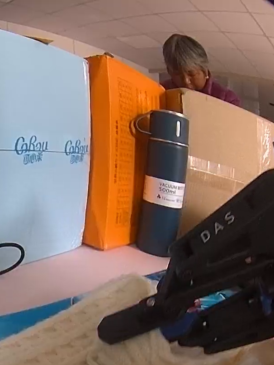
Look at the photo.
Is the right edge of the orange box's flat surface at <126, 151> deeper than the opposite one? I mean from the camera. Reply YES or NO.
YES
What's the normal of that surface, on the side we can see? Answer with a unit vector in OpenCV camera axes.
x=0.87, y=0.12, z=-0.48
